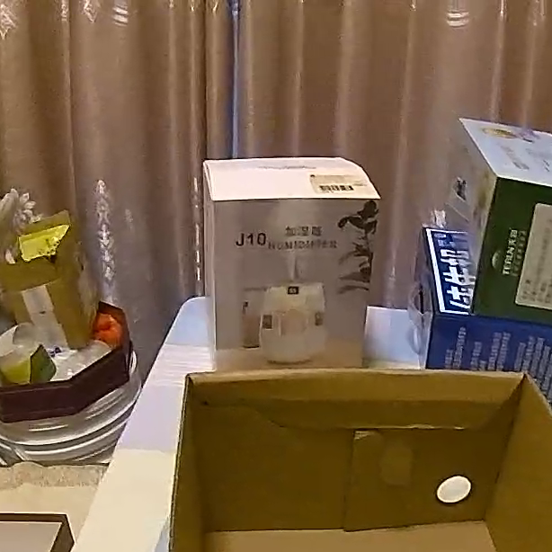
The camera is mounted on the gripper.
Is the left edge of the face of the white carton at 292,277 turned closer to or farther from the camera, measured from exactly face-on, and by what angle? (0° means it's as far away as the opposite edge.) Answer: closer by 10°
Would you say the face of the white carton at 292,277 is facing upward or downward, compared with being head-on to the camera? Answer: down
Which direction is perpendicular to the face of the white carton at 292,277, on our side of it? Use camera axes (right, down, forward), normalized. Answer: (0.13, 0.40, -0.91)
